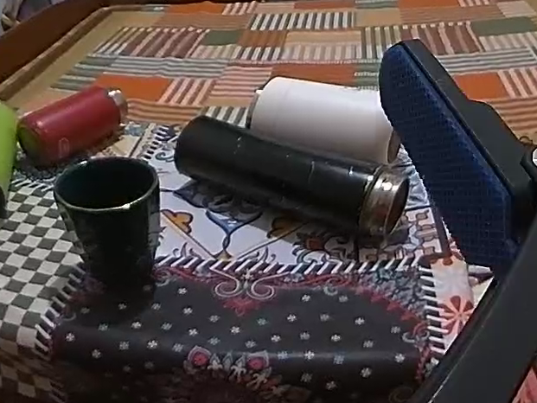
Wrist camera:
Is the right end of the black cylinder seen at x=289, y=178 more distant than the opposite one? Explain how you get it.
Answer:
Ends: right x=403, y=210; left x=177, y=138
Axis, left to right (right, down, forward): (0.83, 0.34, -0.43)
Result: No
